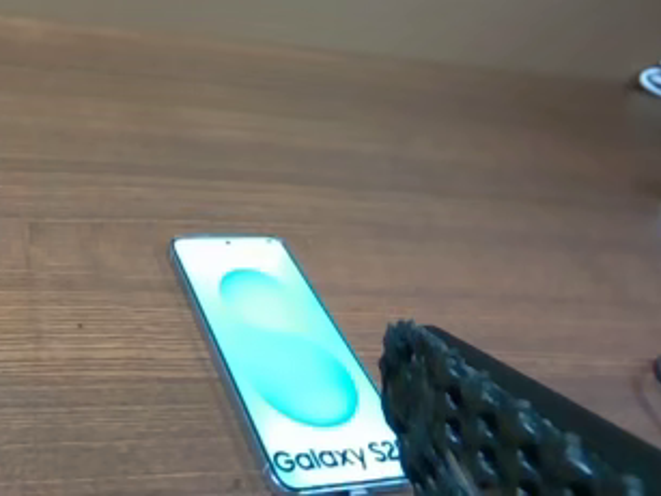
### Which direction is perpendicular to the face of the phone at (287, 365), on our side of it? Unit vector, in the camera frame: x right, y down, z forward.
[0.36, -0.75, -0.56]

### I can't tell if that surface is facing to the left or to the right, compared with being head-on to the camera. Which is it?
right

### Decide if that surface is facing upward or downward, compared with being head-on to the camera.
up

